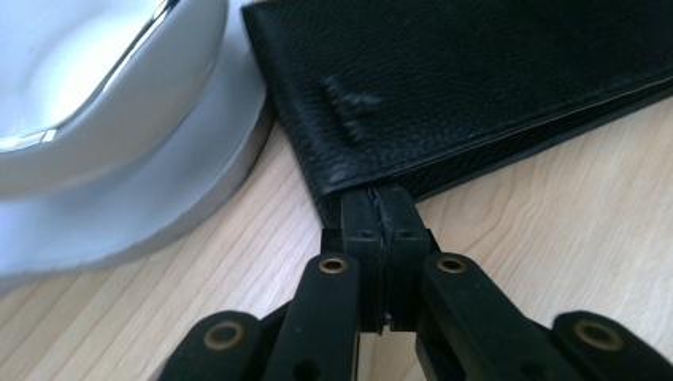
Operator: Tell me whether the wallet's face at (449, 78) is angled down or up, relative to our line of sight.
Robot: up
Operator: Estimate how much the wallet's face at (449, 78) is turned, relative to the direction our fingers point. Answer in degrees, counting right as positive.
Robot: -1
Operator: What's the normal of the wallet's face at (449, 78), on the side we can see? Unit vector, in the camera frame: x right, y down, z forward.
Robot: (-0.01, -0.38, -0.92)
